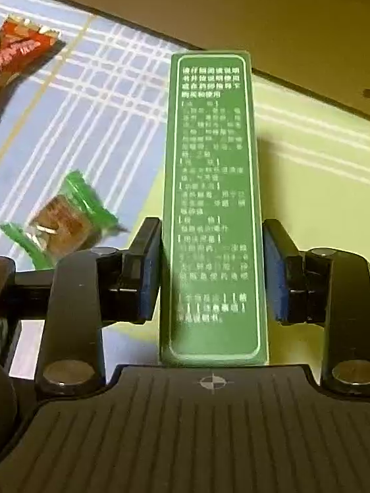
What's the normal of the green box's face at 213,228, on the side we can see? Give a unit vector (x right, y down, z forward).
x=-0.08, y=-0.33, z=-0.94
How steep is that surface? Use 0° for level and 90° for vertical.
3 degrees.
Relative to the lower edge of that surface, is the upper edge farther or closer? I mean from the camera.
Farther.
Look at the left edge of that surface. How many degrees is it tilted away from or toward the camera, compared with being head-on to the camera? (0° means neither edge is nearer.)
1 degree away.
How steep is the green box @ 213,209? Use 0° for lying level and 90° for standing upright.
2 degrees.
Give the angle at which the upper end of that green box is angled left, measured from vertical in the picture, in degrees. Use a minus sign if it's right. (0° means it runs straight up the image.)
0
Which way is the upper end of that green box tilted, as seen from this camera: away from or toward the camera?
Away.
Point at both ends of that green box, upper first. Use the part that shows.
214,51 and 213,366
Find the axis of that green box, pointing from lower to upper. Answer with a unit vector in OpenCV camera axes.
x=0.03, y=-0.94, z=0.34
